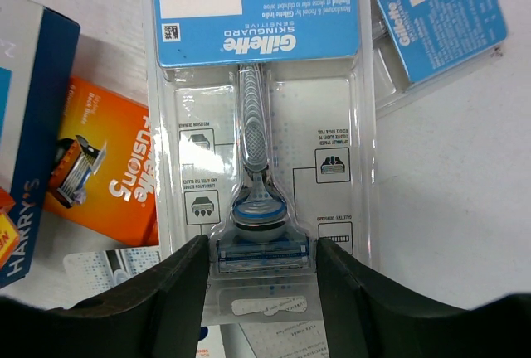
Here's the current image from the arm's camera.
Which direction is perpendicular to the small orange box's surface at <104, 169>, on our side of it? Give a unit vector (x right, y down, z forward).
x=-0.02, y=0.12, z=-0.99
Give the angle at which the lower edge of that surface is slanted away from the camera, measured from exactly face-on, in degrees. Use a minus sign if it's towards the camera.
7
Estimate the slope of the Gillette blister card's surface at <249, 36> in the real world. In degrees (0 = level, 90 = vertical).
5°
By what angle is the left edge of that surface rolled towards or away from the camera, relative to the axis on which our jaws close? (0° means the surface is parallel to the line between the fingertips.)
0°
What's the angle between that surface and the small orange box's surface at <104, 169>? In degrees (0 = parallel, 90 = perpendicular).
5°
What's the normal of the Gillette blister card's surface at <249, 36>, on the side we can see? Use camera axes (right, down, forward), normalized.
x=0.01, y=0.04, z=-1.00
